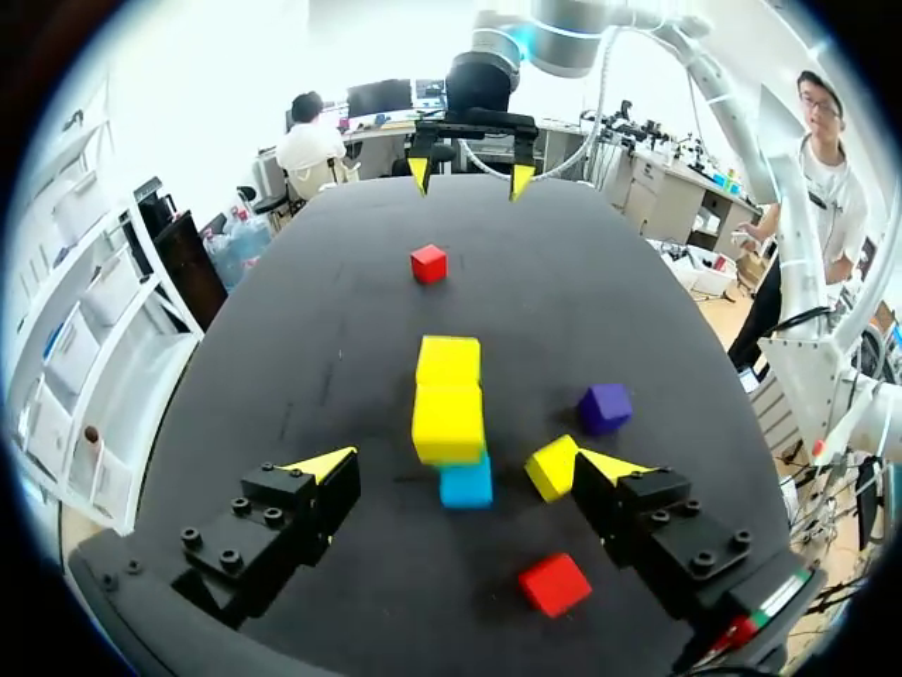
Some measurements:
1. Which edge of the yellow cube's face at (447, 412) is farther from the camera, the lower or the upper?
the upper edge
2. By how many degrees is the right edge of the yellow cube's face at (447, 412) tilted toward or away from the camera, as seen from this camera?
1 deg toward the camera
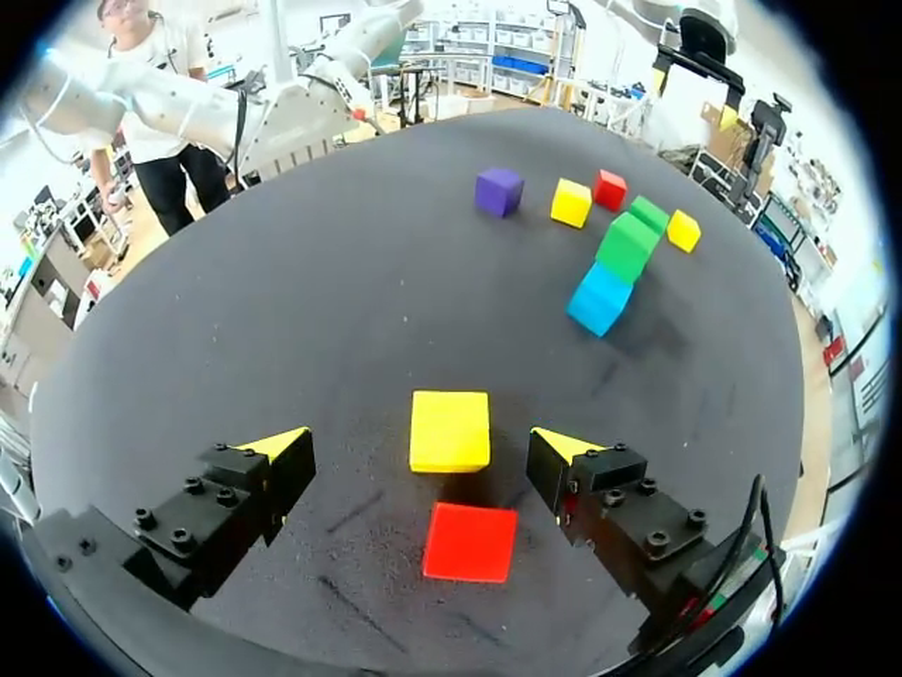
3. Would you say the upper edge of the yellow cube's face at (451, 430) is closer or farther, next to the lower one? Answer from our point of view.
farther
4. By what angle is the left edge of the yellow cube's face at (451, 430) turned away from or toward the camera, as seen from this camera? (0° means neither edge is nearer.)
4 deg toward the camera
